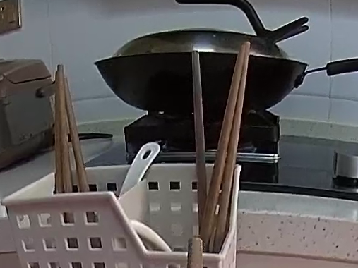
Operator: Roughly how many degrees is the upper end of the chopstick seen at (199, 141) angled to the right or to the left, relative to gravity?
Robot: 0 deg
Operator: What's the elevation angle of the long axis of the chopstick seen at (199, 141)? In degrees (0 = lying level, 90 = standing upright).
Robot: 68 deg
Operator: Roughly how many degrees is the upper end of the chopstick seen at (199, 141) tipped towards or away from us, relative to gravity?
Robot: 22 deg away from us
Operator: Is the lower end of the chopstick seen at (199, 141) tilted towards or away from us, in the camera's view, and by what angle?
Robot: 15 deg towards us
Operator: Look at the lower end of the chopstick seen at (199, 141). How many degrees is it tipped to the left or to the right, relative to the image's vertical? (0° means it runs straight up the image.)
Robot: 3 deg to the right
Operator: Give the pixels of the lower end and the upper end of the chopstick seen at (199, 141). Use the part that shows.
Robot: (203, 234) and (195, 51)
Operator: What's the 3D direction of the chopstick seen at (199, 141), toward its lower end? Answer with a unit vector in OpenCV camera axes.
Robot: x=0.04, y=0.96, z=-0.27
